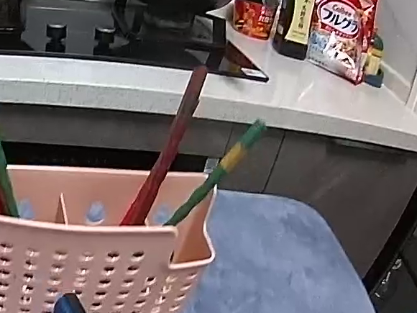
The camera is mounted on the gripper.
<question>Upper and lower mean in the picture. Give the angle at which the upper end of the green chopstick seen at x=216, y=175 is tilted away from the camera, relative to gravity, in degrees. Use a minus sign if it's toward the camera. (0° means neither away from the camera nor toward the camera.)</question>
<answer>10</answer>
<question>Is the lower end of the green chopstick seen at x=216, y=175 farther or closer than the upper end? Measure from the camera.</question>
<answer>Farther.</answer>
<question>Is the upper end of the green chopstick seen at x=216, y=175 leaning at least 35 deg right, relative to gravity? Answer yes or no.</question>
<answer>No.</answer>
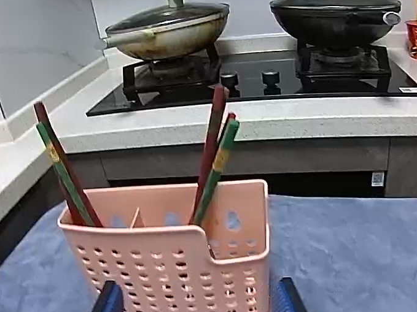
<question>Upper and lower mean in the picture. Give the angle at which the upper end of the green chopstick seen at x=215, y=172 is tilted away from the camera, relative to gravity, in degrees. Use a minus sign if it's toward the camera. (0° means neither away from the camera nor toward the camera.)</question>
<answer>-10</answer>
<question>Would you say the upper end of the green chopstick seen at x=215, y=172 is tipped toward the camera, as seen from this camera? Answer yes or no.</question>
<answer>Yes.</answer>
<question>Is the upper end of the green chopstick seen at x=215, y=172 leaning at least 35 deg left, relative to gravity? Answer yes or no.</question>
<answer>No.</answer>
